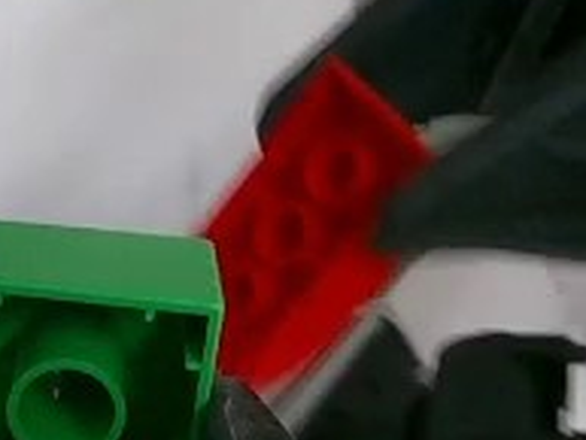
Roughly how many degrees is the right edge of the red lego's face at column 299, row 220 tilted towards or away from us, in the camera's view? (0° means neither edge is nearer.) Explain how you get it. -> Normal (right, down, forward): x=-0.39, y=-0.13, z=-0.91
Result: 23° towards us
